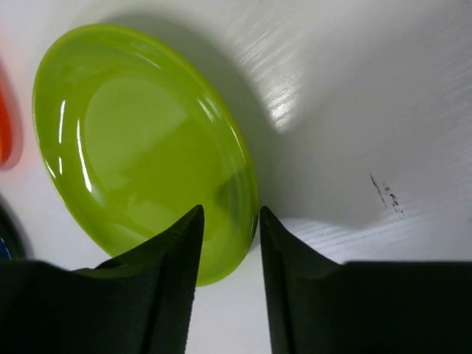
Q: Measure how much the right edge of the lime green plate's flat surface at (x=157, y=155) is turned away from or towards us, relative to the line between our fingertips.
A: Towards by 24 degrees.
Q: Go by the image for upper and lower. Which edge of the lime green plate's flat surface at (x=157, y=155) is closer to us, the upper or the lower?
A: Upper.
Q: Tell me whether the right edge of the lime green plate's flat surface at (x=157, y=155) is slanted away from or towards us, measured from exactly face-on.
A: Towards.
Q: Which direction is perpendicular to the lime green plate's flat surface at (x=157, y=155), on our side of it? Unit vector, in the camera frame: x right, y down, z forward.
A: x=-0.44, y=0.41, z=-0.80
